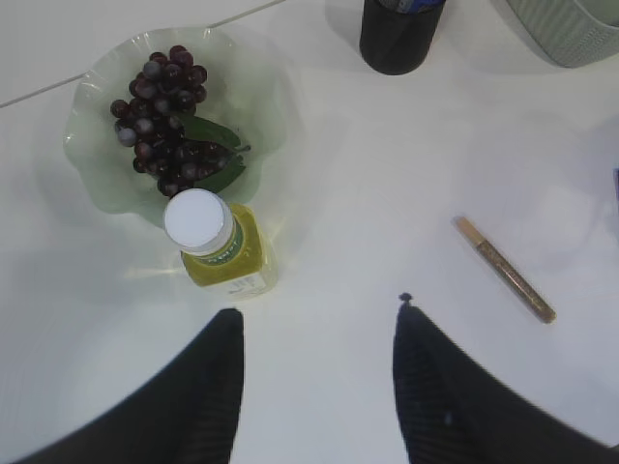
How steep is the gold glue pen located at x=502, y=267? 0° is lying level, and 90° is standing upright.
0°
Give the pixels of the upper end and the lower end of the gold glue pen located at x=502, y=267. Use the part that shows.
x=457, y=218 and x=552, y=321
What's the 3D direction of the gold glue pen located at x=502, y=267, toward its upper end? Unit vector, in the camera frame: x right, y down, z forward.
(-0.61, -0.77, 0.21)
